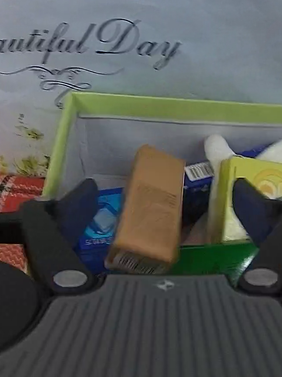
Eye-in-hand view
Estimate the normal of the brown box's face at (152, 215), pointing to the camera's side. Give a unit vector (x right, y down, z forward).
[0.14, -0.58, -0.80]
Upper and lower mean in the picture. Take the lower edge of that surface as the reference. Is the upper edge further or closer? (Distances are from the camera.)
Further
